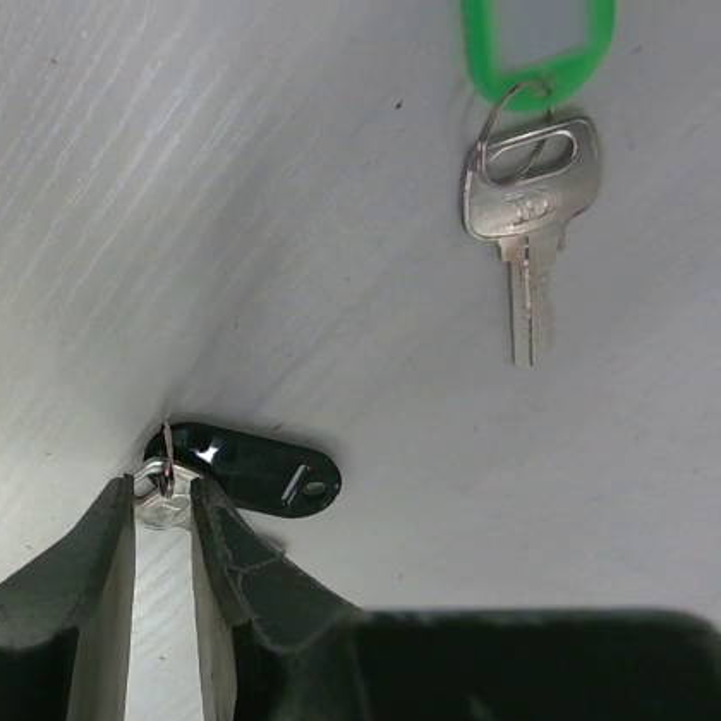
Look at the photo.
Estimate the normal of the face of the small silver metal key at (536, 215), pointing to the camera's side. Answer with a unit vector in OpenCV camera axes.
(0.28, 0.52, -0.80)
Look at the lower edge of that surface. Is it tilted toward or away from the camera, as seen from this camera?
Away from the camera
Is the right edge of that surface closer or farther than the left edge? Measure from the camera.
Farther
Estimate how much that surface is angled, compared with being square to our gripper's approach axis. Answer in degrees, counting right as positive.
3
